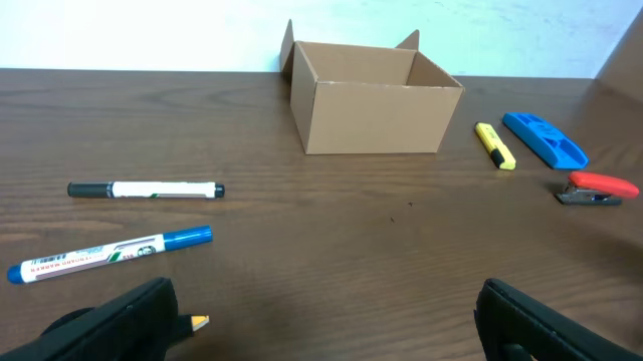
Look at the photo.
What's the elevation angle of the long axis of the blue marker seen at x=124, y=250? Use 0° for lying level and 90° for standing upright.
0 degrees

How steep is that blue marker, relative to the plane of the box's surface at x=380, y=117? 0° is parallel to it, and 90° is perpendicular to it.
11 degrees

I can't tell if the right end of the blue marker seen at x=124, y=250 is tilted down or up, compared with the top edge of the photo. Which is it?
up

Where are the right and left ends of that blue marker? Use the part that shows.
x=211, y=232 and x=7, y=275

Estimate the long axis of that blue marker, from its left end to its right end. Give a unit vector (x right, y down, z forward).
x=0.91, y=-0.16, z=0.39

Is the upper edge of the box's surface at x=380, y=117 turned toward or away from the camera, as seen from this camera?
toward

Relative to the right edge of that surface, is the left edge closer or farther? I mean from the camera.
closer

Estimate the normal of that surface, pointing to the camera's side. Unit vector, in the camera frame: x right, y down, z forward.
x=0.21, y=0.68, z=-0.70

